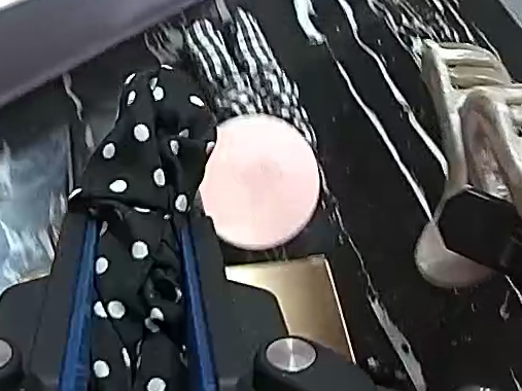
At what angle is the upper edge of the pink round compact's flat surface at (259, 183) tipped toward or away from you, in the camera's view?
6 deg away from me
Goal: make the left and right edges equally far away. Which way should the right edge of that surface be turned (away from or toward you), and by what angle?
Turn it 17 deg toward me
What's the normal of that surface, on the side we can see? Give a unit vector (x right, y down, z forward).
[0.29, -0.07, -0.95]
